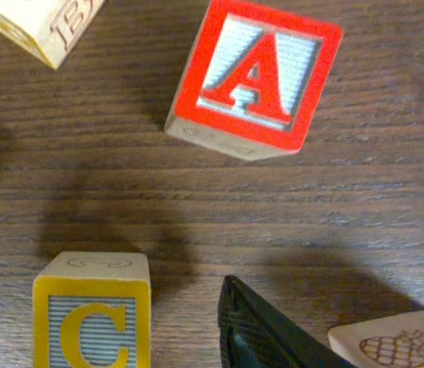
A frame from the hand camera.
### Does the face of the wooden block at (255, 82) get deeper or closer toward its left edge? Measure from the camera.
closer

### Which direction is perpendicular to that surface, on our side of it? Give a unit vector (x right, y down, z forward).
[0.18, -0.01, -0.98]

